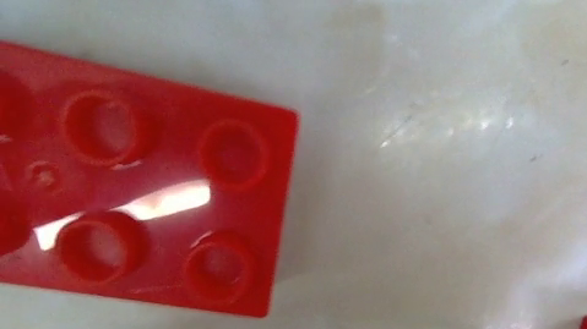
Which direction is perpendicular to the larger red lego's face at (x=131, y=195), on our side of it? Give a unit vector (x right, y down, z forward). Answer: [-0.02, 0.00, -1.00]
